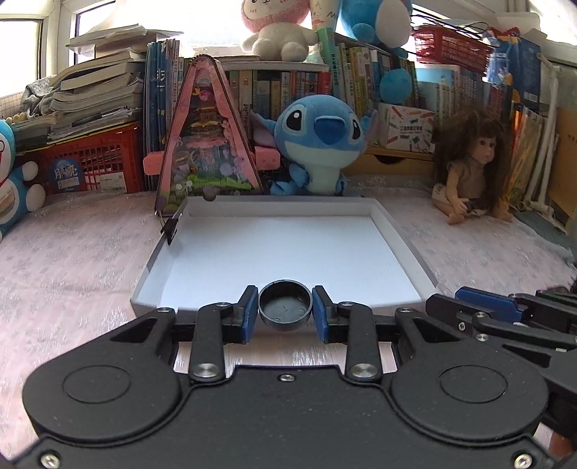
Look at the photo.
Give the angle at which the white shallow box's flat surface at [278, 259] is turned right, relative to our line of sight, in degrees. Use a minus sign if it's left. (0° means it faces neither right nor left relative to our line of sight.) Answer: 4
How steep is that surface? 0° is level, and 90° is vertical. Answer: 0°.
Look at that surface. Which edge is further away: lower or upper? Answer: The upper edge.
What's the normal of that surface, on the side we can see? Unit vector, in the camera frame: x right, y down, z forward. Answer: [0.06, -0.84, -0.54]
